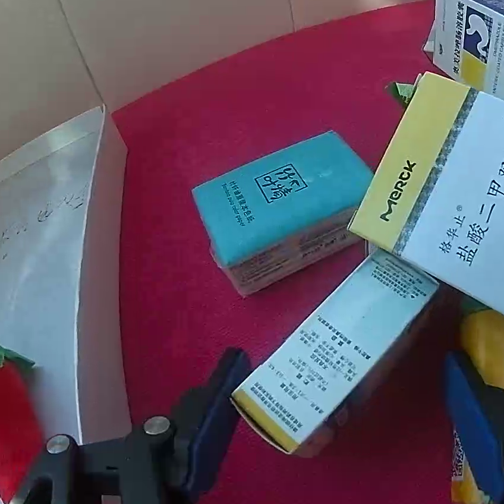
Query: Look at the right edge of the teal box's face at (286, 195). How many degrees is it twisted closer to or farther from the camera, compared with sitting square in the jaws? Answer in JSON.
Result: {"direction": "closer", "degrees": 2}
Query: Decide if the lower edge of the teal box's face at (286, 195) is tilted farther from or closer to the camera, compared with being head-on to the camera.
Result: Closer.
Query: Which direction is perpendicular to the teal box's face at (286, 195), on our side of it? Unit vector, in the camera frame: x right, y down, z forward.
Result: (-0.24, -0.56, -0.79)
